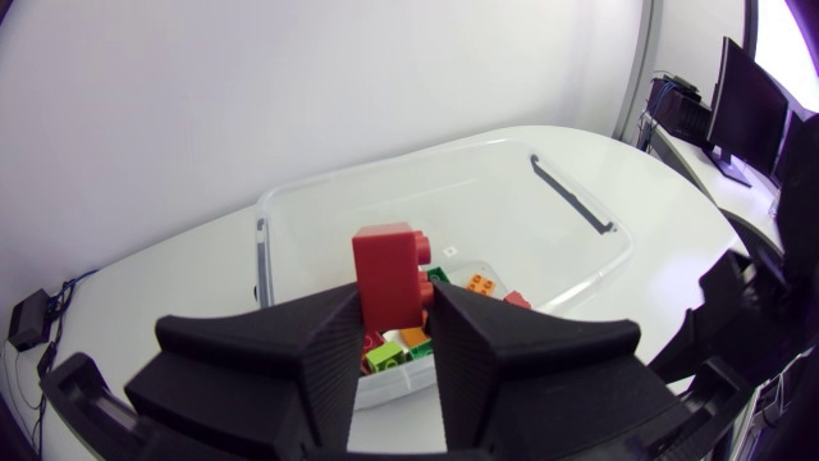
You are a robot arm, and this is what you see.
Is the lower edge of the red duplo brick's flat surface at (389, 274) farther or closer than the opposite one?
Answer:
Farther.
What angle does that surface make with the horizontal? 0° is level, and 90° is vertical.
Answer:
52°.
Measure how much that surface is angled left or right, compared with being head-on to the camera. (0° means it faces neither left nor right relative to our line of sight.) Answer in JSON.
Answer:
{"direction": "none", "degrees": 0}
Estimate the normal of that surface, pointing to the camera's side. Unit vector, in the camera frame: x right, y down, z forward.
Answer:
(0.07, 0.13, -0.99)
